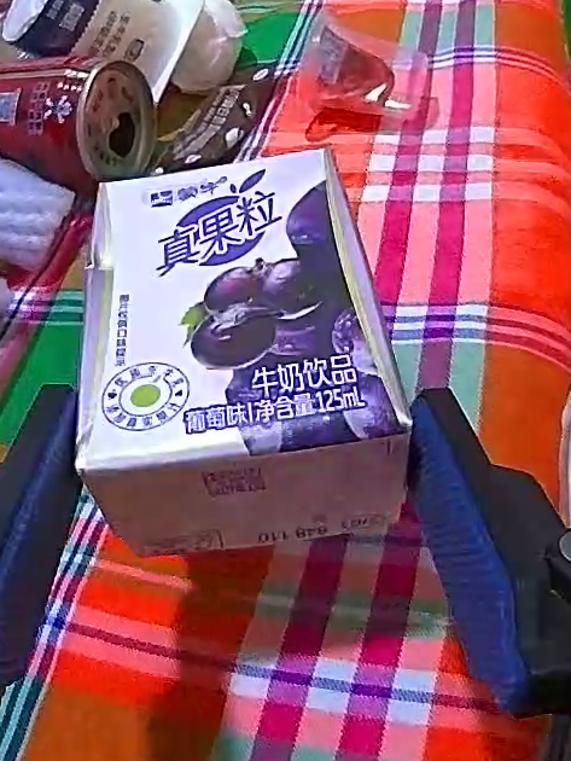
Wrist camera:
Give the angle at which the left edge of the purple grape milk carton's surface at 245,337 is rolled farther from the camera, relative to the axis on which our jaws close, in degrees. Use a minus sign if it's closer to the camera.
9
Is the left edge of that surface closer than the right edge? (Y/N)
N
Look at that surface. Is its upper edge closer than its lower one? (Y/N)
N
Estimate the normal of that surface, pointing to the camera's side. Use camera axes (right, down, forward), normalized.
(-0.11, -0.57, -0.81)
